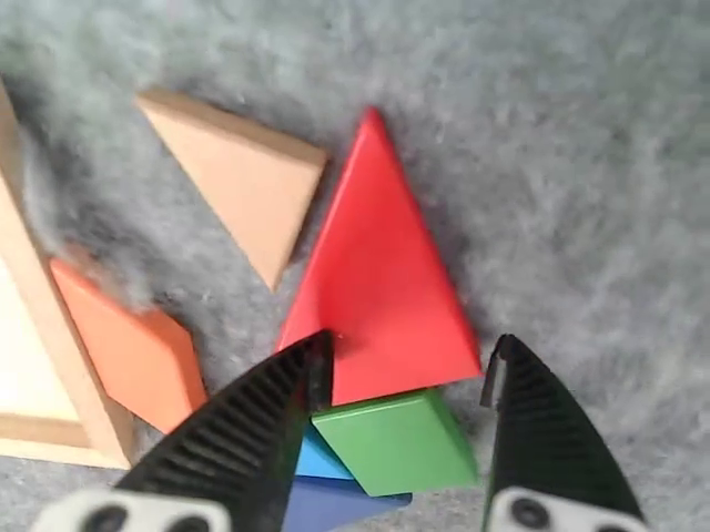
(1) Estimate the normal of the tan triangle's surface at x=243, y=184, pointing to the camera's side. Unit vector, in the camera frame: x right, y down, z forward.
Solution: (-0.14, 0.60, -0.79)
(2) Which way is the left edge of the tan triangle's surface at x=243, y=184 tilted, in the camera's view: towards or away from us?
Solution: Away
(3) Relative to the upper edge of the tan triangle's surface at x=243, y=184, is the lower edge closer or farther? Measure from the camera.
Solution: Farther
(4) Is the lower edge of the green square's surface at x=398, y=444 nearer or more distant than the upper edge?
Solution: More distant
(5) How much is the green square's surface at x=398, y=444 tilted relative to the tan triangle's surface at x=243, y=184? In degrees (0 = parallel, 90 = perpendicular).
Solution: 1 degree
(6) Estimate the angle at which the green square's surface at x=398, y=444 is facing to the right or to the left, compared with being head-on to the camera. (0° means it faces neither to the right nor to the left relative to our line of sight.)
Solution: Left by 7 degrees
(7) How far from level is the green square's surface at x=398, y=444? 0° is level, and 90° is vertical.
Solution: 3 degrees
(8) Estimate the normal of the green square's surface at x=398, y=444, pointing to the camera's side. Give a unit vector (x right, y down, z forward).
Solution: (-0.13, 0.59, -0.80)
